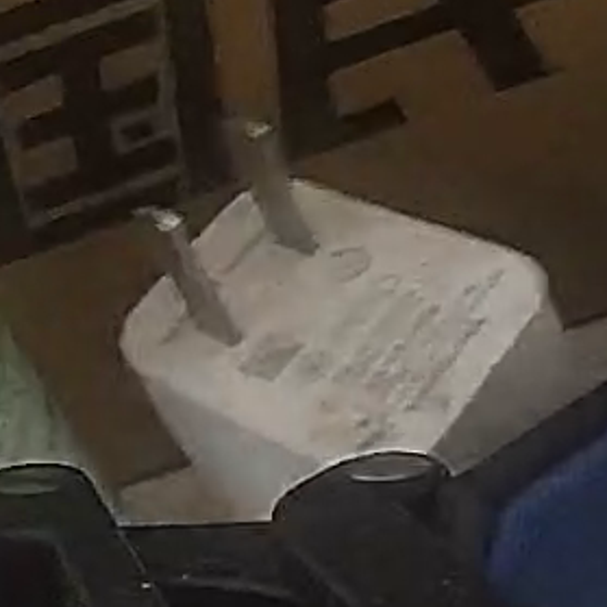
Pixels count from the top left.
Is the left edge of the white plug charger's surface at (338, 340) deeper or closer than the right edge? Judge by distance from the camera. deeper
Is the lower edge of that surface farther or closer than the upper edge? closer
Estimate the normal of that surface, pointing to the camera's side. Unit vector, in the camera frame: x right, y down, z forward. x=-0.40, y=-0.66, z=-0.64
